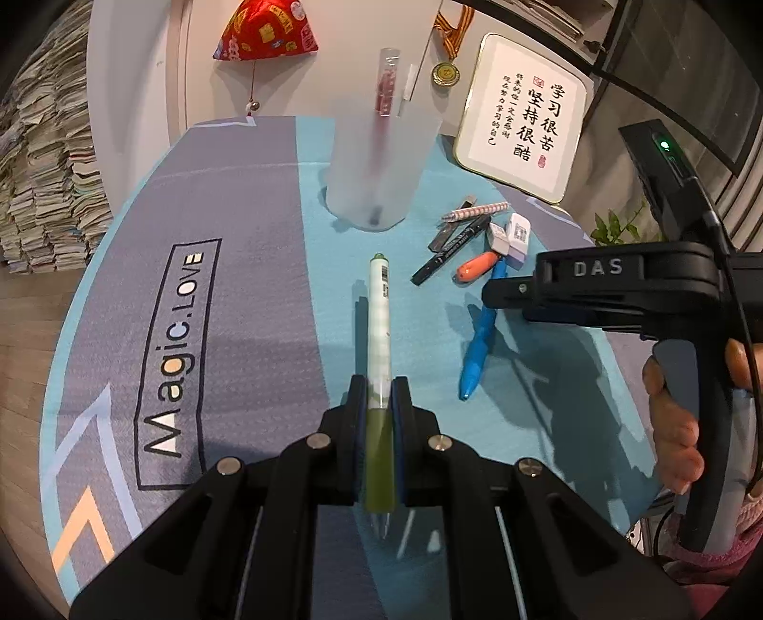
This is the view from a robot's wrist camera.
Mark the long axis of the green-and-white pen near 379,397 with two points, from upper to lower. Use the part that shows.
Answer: 378,253 and 380,538
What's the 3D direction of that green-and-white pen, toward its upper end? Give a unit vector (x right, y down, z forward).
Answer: x=-0.01, y=-0.87, z=0.49
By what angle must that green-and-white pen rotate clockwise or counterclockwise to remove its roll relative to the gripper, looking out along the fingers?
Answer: turn it 1° clockwise
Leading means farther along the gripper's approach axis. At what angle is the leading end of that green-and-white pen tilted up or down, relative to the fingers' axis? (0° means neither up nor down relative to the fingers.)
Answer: 46° up
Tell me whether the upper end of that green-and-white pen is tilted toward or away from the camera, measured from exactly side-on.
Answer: away
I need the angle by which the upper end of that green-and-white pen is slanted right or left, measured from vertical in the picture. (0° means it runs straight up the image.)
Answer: 0°
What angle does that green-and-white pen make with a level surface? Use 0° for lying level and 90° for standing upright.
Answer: 8°
